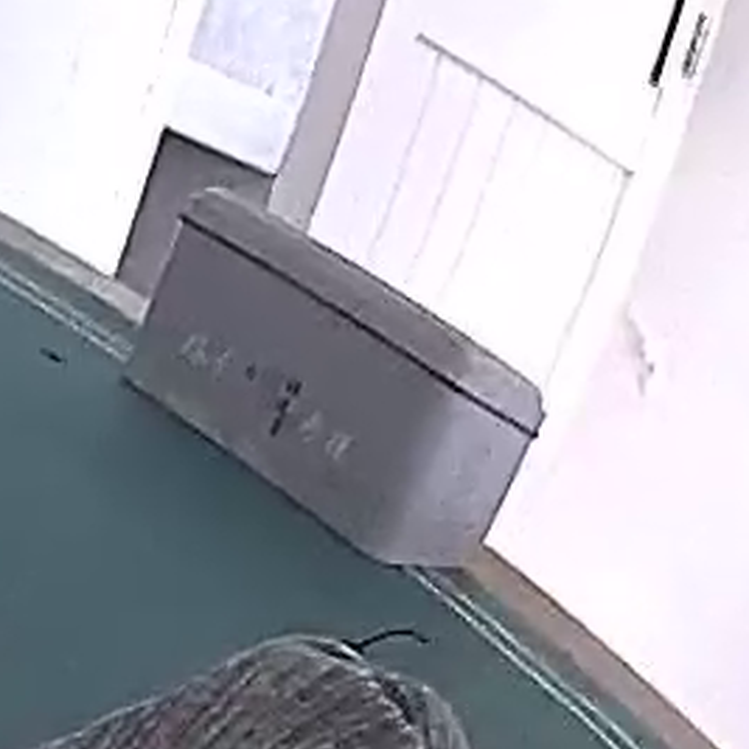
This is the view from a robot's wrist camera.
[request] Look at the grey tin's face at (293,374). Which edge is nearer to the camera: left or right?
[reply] Right.
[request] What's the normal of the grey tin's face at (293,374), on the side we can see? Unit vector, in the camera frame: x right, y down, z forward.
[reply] x=-0.44, y=-0.06, z=-0.90
